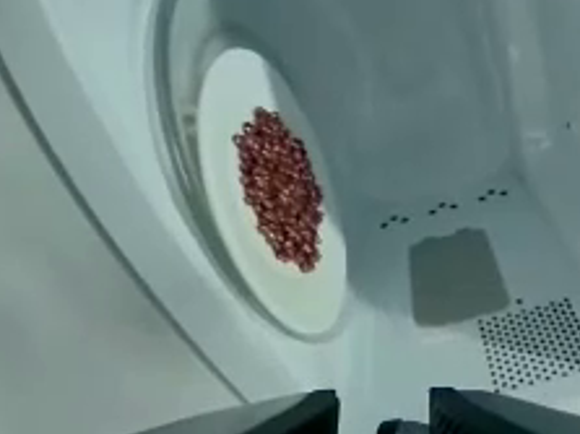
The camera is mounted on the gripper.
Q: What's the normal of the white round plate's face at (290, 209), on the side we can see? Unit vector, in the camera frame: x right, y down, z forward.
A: (0.84, -0.20, -0.50)
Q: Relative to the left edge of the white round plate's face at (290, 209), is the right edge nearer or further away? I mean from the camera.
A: Further away
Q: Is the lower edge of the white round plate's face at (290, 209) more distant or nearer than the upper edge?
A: Nearer
